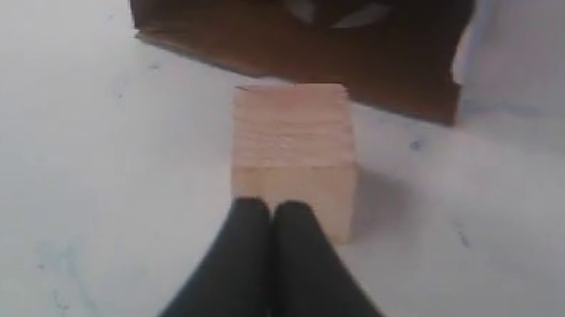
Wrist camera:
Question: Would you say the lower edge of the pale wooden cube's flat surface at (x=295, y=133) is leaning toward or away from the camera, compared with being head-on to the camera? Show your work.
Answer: Normal (right, down, forward): [-0.02, -0.69, -0.73]
Result: Toward.

